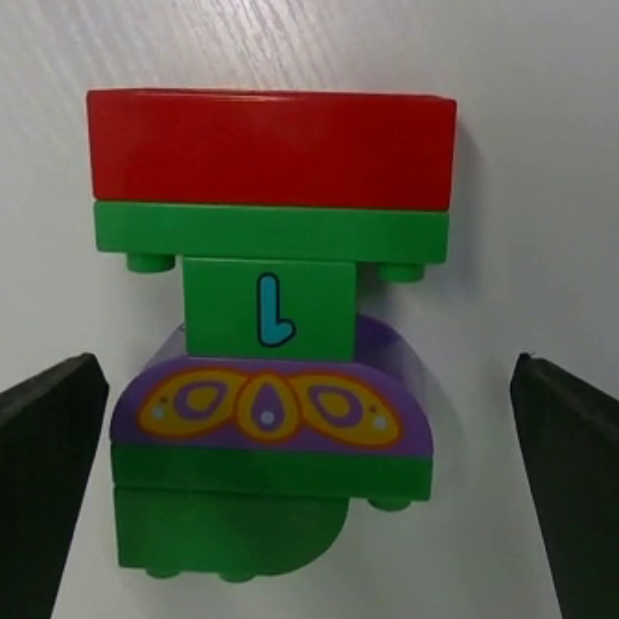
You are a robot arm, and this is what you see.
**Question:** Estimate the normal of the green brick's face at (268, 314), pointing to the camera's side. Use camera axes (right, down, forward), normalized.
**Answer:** [-0.09, 0.27, -0.96]

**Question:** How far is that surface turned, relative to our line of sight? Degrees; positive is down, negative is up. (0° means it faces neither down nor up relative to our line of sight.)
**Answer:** 16

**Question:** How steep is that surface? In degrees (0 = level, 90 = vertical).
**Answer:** 2°

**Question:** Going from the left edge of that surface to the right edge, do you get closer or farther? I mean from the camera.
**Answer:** Closer

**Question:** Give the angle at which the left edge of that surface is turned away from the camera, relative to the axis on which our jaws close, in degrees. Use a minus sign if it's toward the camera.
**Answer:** 3

